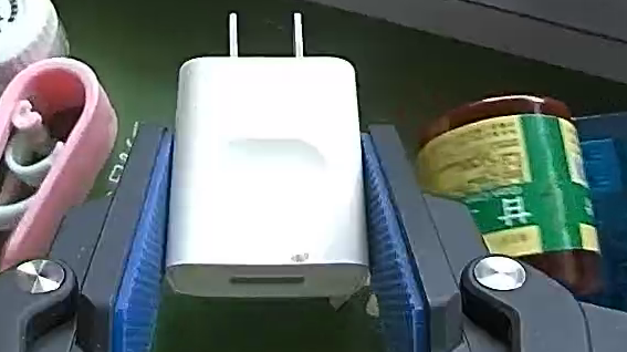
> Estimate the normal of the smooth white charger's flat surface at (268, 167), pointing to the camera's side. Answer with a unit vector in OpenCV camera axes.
(0.10, -0.39, -0.92)
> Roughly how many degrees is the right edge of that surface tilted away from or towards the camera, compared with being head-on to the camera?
3 deg away
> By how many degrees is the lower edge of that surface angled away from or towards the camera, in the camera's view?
23 deg towards
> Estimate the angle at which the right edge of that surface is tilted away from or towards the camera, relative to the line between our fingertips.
2 deg away
